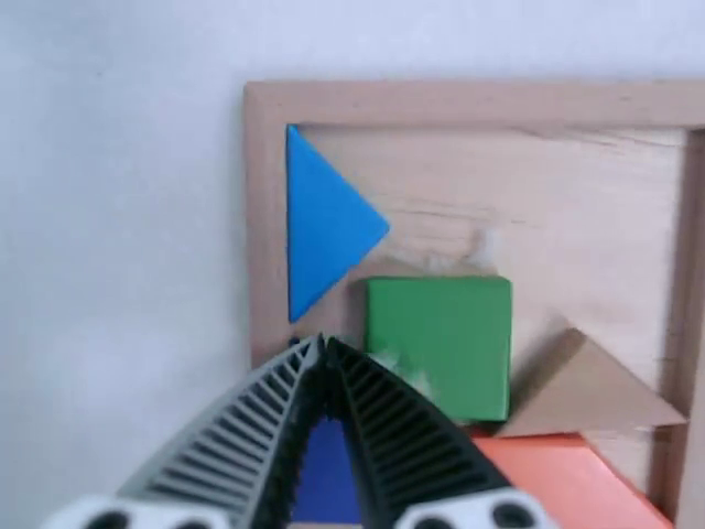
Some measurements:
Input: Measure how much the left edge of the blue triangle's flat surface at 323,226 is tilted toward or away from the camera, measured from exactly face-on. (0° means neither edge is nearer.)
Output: Away by 7 degrees
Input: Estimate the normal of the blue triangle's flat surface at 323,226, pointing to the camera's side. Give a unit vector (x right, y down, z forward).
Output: [-0.07, 0.12, -0.99]
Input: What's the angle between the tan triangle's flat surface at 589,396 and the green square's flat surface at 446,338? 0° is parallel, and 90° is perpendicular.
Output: 2 degrees
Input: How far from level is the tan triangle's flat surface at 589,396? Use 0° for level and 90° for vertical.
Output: 3 degrees
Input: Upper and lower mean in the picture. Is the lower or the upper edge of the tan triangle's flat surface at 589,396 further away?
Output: Lower
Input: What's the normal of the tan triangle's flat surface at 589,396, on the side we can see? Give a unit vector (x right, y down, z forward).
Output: [-0.01, 0.07, -1.00]
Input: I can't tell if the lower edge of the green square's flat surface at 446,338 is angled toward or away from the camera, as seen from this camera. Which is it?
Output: Away
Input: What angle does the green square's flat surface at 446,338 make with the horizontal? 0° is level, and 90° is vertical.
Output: 2 degrees
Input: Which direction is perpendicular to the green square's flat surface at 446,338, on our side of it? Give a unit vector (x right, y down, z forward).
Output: [-0.04, 0.09, -0.99]
